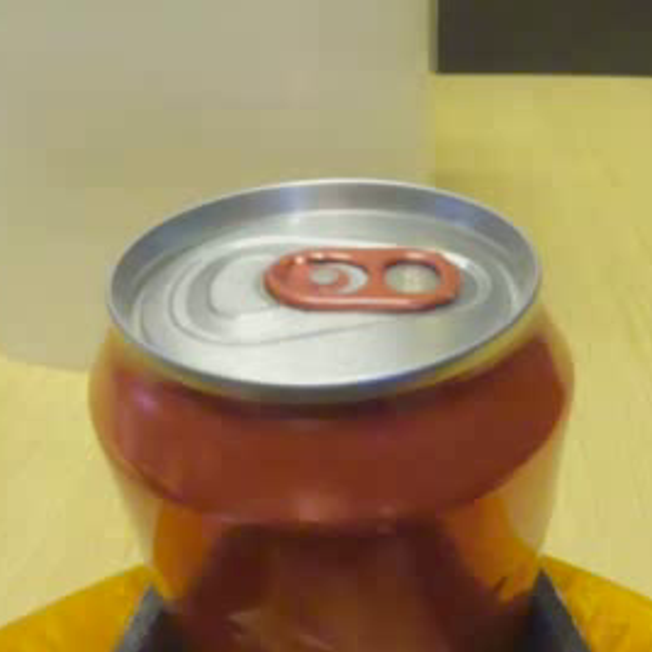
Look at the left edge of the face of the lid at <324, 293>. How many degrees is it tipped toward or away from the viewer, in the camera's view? away by 3°
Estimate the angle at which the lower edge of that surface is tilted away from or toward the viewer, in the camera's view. toward by 52°
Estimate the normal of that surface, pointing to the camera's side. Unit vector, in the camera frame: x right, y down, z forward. x=-0.04, y=-0.76, z=-0.65
